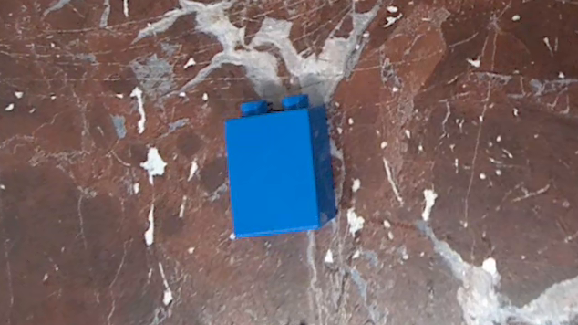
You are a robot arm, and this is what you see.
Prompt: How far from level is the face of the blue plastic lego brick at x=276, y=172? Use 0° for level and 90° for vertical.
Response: 1 degree.

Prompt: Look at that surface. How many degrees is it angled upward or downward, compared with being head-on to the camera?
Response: 9 degrees down.

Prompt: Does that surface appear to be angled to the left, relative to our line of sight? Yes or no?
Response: Yes.

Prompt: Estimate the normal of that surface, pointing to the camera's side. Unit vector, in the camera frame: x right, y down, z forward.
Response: (-0.44, 0.13, -0.89)

